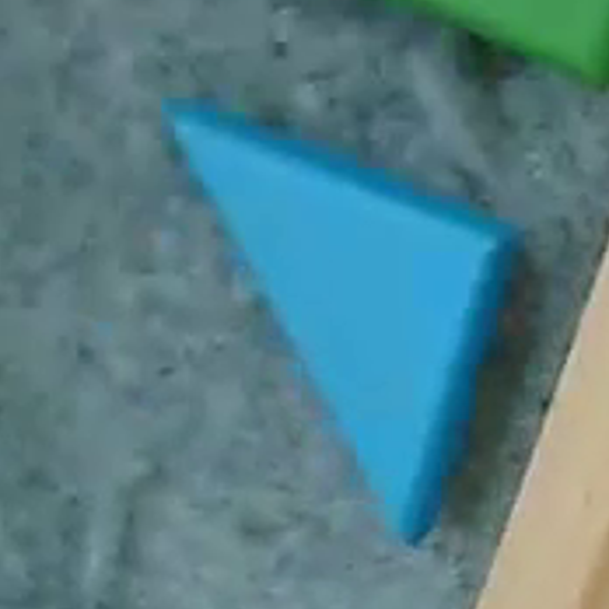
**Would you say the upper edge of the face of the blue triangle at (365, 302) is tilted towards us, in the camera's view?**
yes

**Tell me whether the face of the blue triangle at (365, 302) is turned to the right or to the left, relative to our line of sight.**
left

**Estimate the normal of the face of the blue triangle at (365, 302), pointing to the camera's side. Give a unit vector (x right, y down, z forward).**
x=-0.42, y=0.19, z=-0.89

